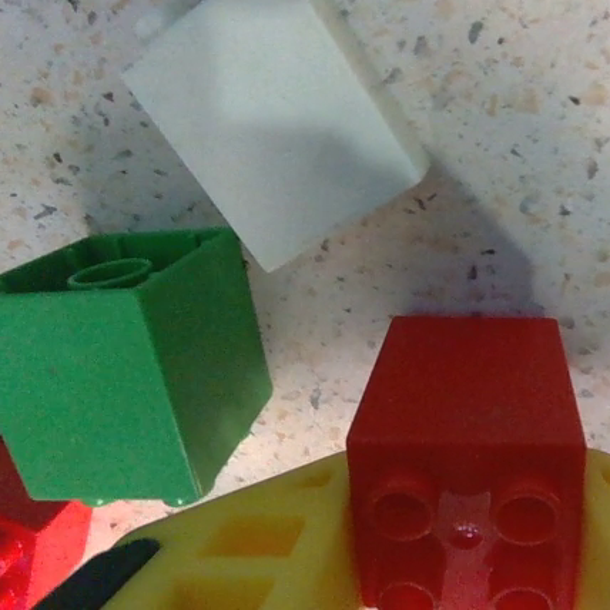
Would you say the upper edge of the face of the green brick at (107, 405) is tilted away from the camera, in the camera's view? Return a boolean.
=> false
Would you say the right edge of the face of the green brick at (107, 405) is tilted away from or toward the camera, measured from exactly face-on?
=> toward the camera
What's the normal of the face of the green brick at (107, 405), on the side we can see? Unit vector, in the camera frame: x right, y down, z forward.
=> [-0.30, 0.40, -0.87]
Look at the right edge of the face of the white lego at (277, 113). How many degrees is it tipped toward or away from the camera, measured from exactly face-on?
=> toward the camera by 23°
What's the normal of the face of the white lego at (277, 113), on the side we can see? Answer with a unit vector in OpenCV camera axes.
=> [-0.33, 0.41, -0.85]
